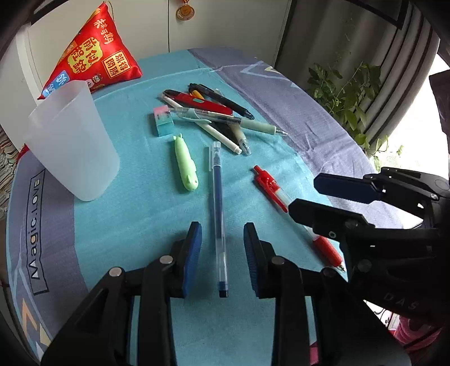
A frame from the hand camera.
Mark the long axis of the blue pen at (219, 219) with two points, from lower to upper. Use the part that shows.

(224, 297) and (215, 141)

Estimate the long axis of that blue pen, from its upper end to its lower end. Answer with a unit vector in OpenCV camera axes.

(0.06, 0.86, -0.50)

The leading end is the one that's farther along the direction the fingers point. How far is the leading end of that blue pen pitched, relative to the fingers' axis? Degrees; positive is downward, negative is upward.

-45

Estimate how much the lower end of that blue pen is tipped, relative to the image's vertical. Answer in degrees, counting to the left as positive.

-3

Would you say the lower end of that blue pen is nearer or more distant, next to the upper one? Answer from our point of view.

Nearer

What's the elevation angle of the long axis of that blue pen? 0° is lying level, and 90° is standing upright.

0 degrees

